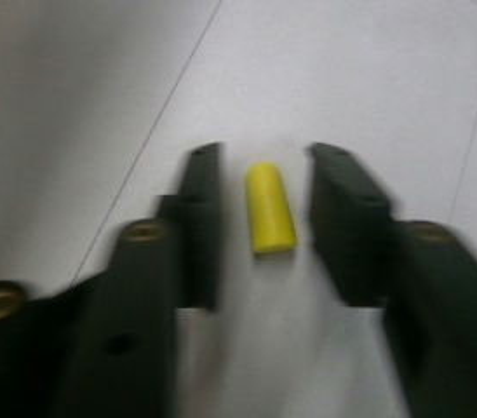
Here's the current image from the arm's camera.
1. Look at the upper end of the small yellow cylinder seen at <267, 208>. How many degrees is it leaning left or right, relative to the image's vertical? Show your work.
Ends: upper <259, 163>; lower <276, 253>
Result: 11° left.
